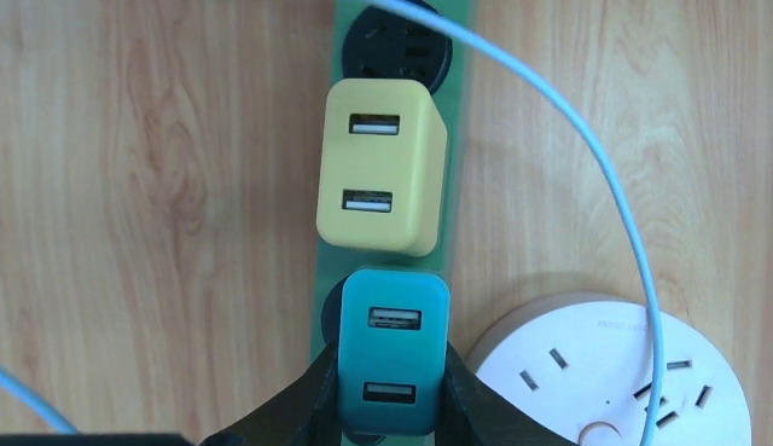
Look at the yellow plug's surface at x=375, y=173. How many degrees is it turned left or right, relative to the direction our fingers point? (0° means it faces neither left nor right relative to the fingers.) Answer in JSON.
{"direction": "left", "degrees": 10}
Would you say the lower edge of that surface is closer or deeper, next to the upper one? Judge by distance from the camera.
Closer.
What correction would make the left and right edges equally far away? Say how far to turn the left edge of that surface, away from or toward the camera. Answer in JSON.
{"turn": "toward", "degrees": 10}
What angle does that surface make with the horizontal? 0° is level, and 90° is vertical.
2 degrees.
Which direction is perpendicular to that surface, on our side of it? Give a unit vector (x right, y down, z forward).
x=-0.14, y=-0.07, z=-0.99
